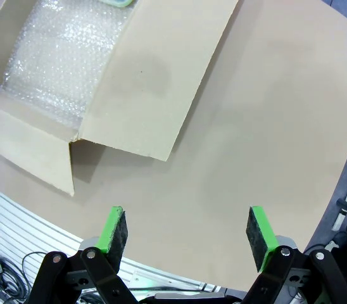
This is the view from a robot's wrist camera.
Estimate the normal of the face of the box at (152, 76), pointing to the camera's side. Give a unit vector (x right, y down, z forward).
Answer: [0.43, 0.31, -0.85]
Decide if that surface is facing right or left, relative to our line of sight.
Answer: right
